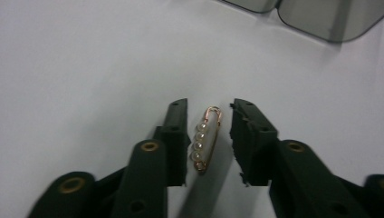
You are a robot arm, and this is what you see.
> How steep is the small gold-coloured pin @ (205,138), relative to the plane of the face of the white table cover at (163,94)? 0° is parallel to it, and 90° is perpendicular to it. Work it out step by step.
Ends: upper (214,106); lower (196,171)
Axis, lower to upper (right, down, forward): (0.29, -0.87, 0.40)
Other normal: (0.04, -0.39, -0.92)
Result: 1°
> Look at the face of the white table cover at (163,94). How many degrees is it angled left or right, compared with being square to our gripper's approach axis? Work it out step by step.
Normal (right, down, forward): (0.04, -0.39, -0.92)
Fingers: (0.00, -0.30, 0.95)
Result: Right by 3°
